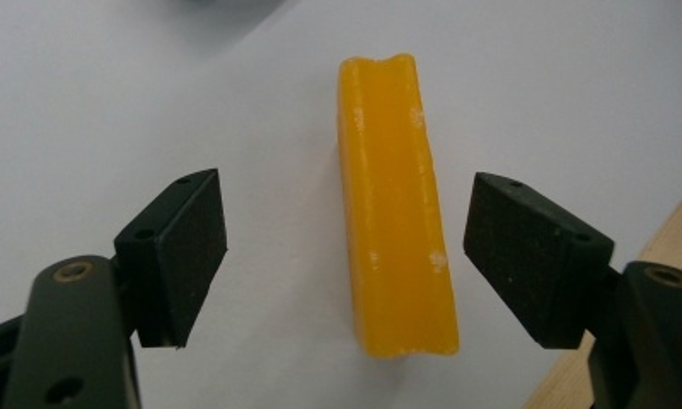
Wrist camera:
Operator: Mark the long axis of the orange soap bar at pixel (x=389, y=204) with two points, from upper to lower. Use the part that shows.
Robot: (x=376, y=55) and (x=402, y=356)
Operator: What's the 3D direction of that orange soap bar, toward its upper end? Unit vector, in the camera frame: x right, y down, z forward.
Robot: [-0.04, -0.96, 0.28]
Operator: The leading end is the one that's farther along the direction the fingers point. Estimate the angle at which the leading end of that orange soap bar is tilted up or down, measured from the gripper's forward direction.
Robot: 56° up
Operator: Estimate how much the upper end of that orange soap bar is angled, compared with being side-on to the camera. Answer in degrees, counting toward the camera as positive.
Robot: -18
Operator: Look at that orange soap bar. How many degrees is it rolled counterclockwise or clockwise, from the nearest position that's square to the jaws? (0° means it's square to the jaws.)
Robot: 2° counterclockwise
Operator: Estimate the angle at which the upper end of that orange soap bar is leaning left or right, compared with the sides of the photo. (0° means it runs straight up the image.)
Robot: 5° left
